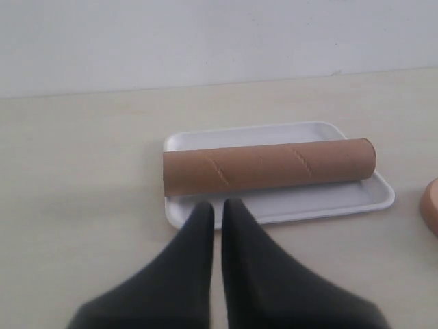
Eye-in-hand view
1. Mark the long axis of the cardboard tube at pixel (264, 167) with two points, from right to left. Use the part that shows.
(376, 160) and (163, 174)
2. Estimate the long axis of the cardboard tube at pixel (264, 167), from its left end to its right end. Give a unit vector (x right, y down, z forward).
(0.98, -0.06, 0.16)
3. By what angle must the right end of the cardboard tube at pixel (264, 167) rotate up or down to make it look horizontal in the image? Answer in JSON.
{"turn": "down", "degrees": 4}
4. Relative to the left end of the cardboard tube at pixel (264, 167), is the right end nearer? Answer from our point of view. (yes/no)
no
